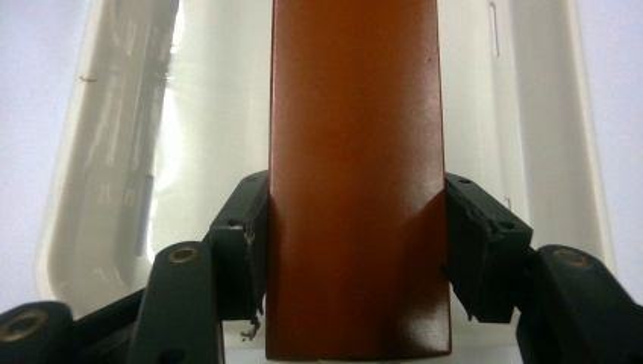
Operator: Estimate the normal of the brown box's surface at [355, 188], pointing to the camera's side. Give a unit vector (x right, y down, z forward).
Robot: [0.02, -0.12, -0.99]
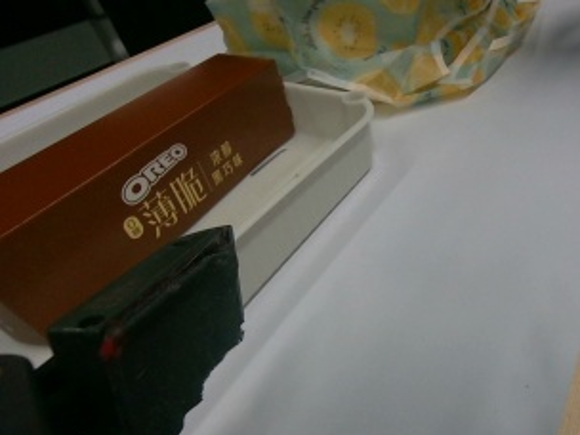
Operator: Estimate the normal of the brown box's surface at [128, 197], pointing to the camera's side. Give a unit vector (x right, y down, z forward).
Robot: [0.77, 0.21, -0.60]
